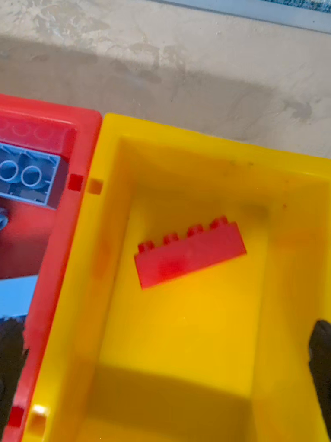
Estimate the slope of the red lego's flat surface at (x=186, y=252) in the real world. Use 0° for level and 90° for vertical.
8 degrees.
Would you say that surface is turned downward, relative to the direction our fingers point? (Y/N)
N
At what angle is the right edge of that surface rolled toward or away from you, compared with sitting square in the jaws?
3 degrees away.
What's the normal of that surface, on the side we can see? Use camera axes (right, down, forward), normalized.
[0.05, -0.01, -1.00]
